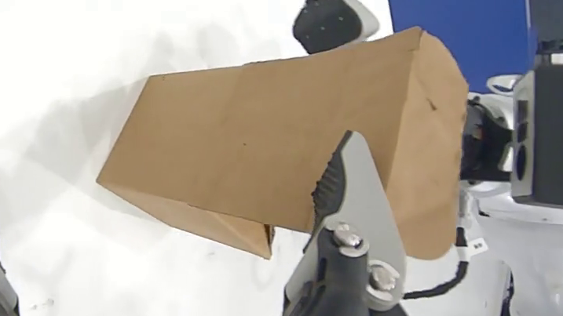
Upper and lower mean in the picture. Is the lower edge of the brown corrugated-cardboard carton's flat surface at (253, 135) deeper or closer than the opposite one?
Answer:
closer
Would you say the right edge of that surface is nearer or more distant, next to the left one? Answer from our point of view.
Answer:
nearer
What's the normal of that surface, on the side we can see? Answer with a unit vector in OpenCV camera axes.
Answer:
[-0.44, -0.43, -0.79]
